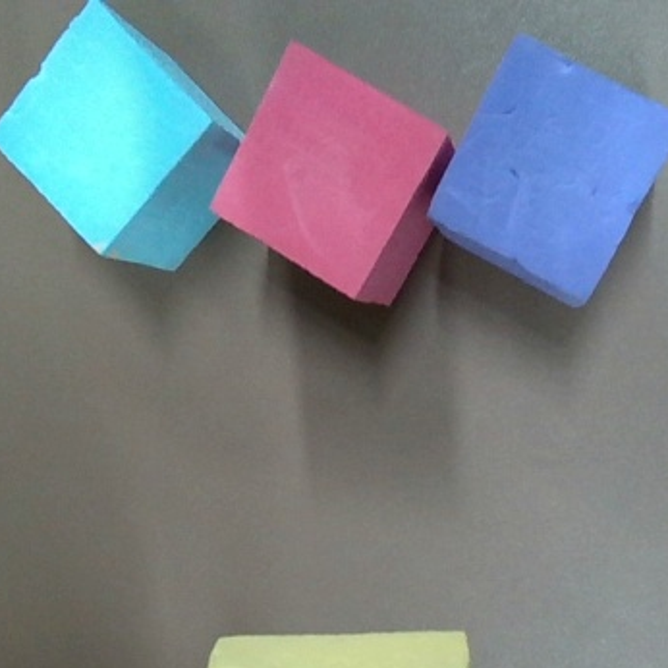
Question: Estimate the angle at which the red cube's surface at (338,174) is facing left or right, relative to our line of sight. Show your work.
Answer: Normal (right, down, forward): x=-0.25, y=0.00, z=-0.97
Result: 14° left.

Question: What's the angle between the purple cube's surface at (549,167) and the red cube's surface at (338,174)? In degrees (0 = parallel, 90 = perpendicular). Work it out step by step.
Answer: Normal (right, down, forward): x=-0.26, y=0.00, z=-0.97
Other normal: x=-0.25, y=0.00, z=-0.97
Result: 1°.

